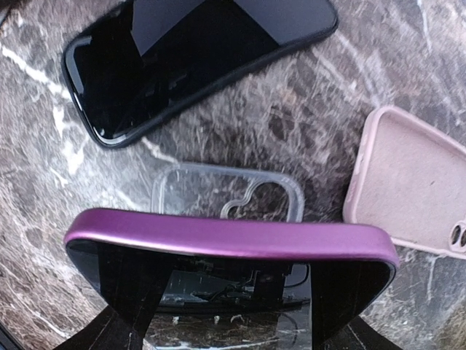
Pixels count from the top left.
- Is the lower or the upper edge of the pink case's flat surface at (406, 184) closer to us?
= Upper.
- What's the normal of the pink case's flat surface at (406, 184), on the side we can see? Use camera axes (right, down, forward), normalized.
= (0.03, 0.09, -1.00)
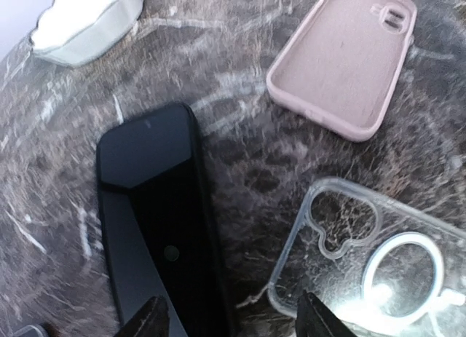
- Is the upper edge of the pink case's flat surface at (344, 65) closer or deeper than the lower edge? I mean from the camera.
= Deeper.
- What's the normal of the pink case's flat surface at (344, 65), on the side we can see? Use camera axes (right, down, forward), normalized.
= (-0.20, -0.27, -0.94)
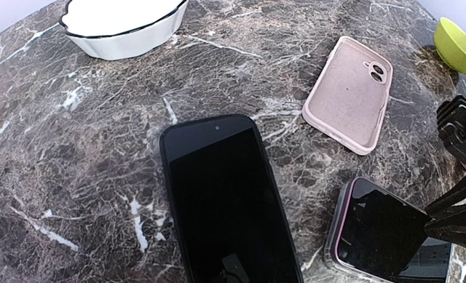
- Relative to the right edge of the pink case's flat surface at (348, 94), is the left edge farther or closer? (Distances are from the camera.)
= Closer.
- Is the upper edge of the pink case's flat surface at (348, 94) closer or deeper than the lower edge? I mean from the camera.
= Deeper.
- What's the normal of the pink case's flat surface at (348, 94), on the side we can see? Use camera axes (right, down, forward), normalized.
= (0.08, -0.46, -0.89)
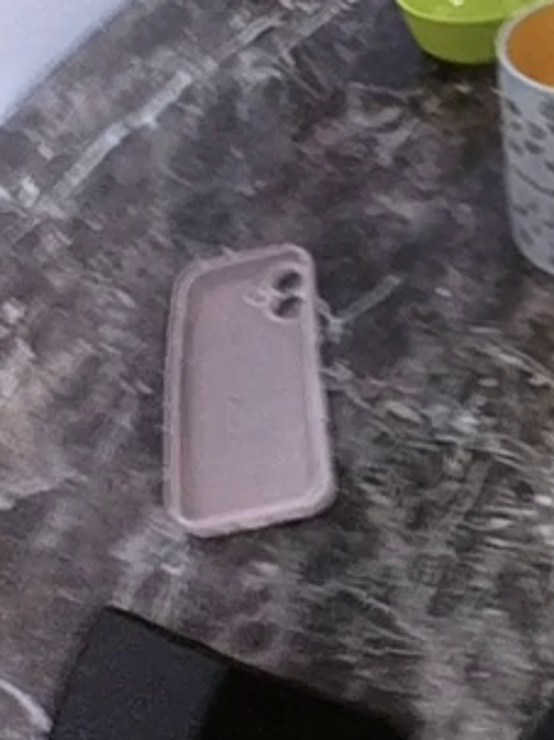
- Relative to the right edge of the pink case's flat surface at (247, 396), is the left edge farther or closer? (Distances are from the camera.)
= Farther.
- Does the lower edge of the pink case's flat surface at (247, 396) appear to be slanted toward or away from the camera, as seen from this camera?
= Toward.
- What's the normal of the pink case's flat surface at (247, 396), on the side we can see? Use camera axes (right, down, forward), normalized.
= (-0.31, -0.58, -0.76)
